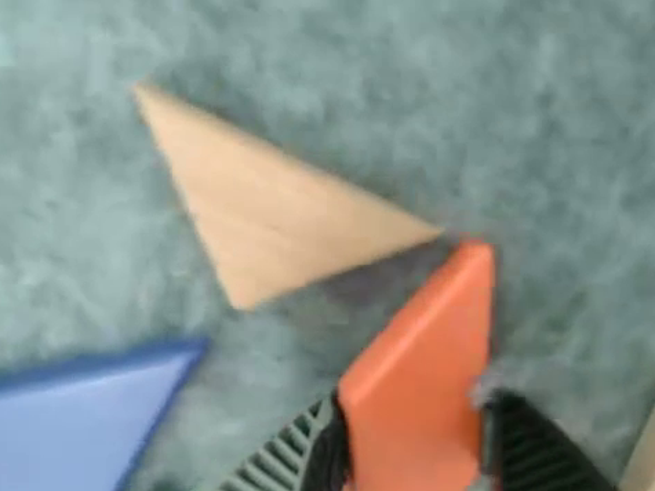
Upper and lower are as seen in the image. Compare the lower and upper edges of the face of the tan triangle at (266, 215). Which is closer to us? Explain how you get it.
Normal (right, down, forward): (-0.03, 0.26, -0.97)
Result: Upper.
